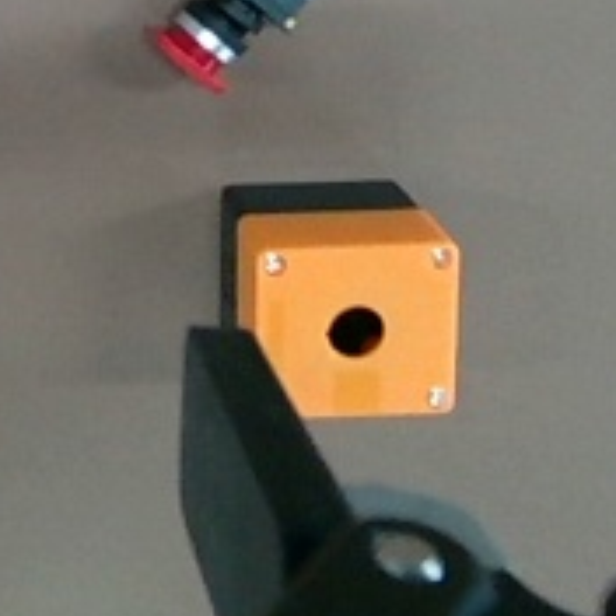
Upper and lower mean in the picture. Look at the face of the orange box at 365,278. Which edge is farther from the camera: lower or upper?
the lower edge

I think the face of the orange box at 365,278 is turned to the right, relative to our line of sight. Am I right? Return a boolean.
true

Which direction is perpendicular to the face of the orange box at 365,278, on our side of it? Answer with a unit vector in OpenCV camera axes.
x=0.27, y=0.45, z=-0.85

